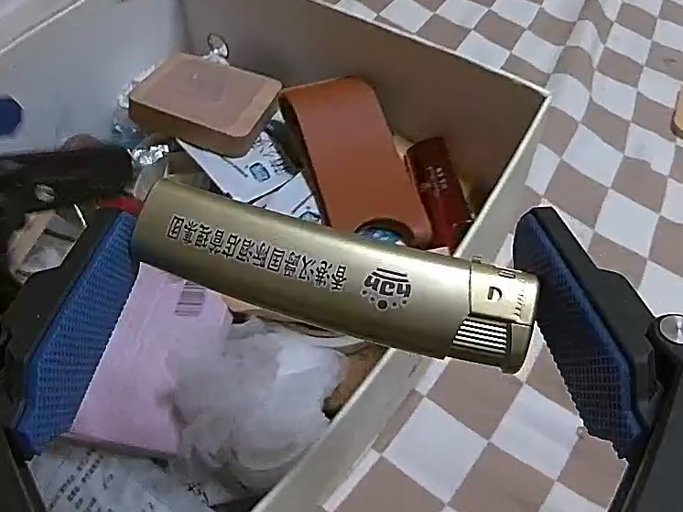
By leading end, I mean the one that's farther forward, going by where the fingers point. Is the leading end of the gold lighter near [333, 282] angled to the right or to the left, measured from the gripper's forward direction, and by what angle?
Left by 71 degrees.
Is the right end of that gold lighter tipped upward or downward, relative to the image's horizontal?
Down.
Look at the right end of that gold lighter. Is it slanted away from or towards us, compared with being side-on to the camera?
Towards.
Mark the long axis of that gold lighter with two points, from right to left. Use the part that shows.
[532, 331] and [139, 214]
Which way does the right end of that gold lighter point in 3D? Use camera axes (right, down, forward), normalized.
[0.95, 0.28, -0.17]
